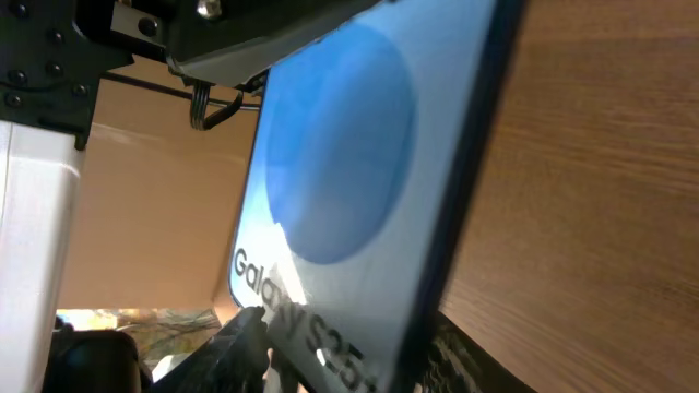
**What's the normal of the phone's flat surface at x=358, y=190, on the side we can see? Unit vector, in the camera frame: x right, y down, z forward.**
(-0.72, -0.12, -0.68)

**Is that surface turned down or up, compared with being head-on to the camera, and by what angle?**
up by 11 deg

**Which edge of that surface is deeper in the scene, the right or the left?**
left

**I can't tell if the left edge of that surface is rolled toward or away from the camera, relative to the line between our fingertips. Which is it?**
away

